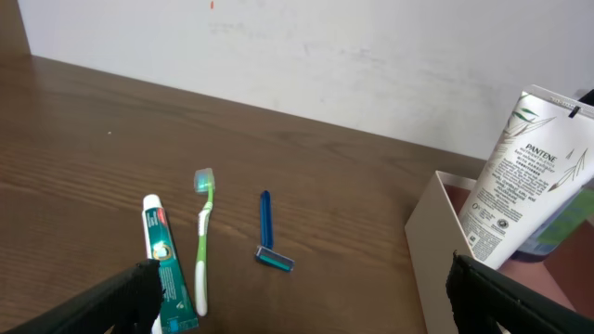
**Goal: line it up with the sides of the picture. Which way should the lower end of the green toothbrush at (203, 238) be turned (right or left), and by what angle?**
Turn it 4° right.

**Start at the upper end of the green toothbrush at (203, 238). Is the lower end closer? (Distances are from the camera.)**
Yep.

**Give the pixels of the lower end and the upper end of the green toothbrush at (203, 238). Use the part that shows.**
(198, 316) and (207, 168)

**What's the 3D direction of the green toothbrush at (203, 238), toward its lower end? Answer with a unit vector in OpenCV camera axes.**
[0.20, 0.57, -0.80]

